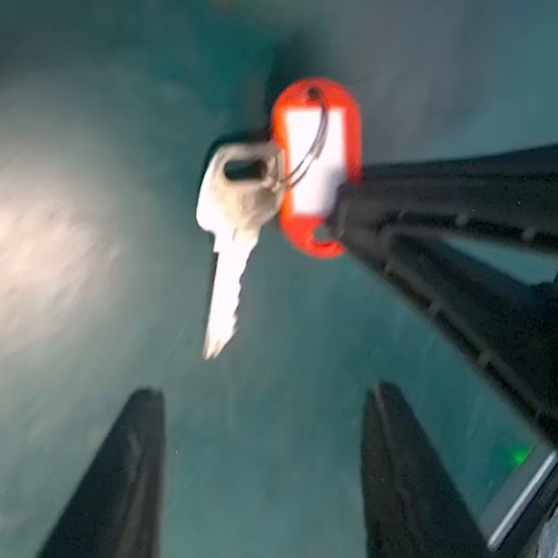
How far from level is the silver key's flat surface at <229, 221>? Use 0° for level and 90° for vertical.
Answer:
10 degrees
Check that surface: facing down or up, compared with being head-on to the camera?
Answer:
down
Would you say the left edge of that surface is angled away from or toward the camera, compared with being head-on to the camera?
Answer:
toward
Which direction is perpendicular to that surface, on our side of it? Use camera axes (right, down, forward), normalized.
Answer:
(0.56, 0.49, -0.66)
